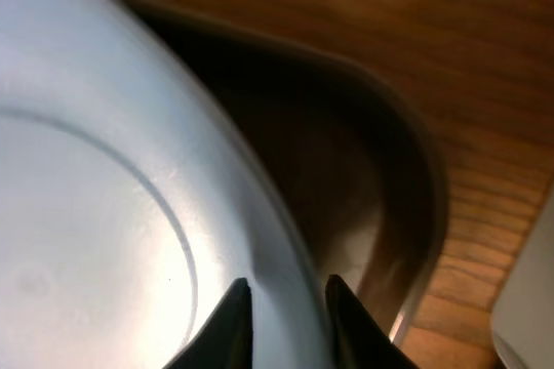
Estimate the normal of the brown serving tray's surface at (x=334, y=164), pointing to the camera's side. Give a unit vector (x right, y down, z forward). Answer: (-0.04, 0.27, -0.96)
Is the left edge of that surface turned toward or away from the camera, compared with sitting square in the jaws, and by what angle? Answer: Toward the camera by 1 degree.
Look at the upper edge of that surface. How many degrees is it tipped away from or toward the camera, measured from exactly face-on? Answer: Toward the camera by 12 degrees.
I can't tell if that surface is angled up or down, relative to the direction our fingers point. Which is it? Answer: Up.
